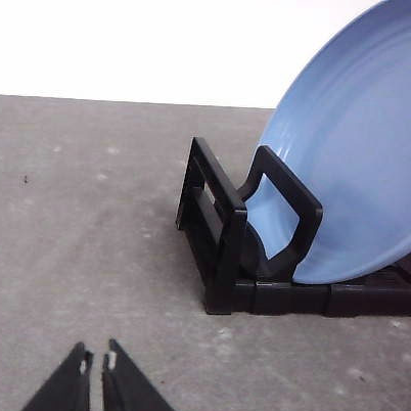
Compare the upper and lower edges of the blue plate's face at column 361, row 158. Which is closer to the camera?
Lower.
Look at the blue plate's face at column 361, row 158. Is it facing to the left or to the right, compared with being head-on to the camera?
Left.
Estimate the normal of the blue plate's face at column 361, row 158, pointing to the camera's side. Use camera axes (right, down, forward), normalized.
[-0.83, -0.35, -0.43]
